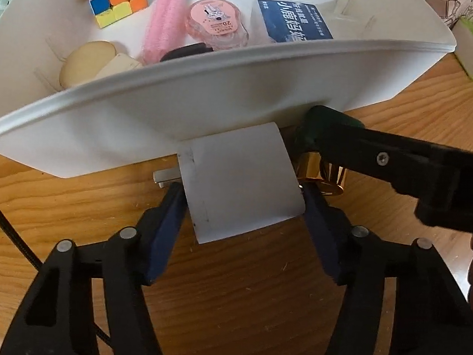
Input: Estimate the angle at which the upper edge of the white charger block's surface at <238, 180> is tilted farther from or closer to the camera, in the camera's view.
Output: 12° farther from the camera
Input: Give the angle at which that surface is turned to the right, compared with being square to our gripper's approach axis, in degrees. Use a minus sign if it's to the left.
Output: 4
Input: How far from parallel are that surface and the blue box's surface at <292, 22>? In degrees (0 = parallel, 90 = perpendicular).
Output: 3°
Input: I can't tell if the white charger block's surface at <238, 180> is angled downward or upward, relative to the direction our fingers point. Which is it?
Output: upward
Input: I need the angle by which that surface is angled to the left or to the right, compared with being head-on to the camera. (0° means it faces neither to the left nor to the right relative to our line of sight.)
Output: 3° to the right
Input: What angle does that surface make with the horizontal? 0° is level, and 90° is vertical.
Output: 3°
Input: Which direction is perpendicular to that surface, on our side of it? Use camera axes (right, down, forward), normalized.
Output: (0.05, -0.21, -0.98)
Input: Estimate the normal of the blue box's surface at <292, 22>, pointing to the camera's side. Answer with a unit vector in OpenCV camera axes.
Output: (0.08, -0.25, -0.97)
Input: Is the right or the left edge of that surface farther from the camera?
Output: the right edge
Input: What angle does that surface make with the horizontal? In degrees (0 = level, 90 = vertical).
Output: 1°
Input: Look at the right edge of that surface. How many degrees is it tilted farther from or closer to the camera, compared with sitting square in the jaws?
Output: 5° farther from the camera
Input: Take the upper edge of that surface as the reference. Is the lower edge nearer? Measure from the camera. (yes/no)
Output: yes
